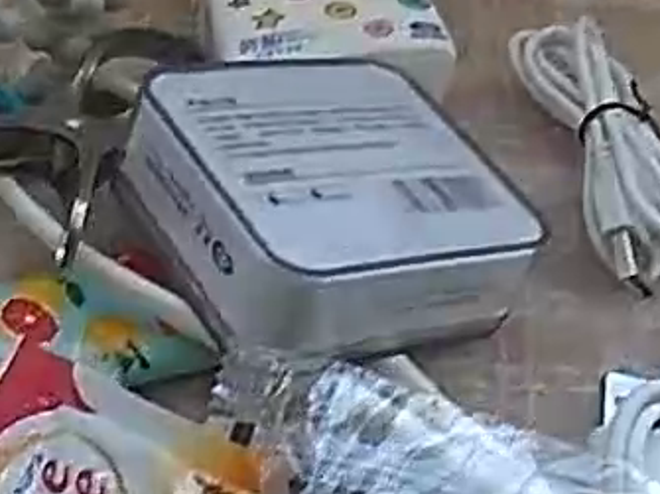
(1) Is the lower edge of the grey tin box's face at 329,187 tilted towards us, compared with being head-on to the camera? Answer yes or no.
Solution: Yes
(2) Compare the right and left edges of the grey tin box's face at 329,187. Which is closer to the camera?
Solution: The left edge
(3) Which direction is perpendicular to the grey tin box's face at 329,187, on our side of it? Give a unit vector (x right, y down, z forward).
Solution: [0.32, -0.75, -0.57]
